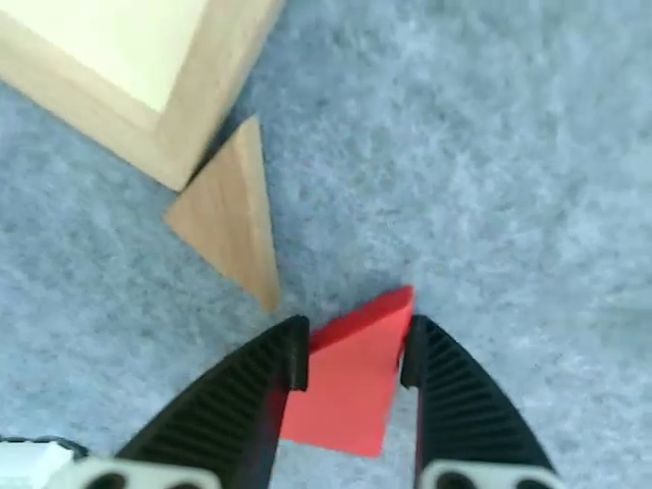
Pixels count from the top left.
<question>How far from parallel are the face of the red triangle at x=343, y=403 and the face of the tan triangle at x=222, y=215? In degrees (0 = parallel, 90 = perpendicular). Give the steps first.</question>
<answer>Normal (right, down, forward): [-0.13, 0.63, -0.77]
Other normal: [-0.29, 0.55, -0.78]
Result: 10°</answer>
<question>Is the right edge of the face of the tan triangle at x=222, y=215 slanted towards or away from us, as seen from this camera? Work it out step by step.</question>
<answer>Normal (right, down, forward): [-0.29, 0.55, -0.78]
Result: Towards us</answer>
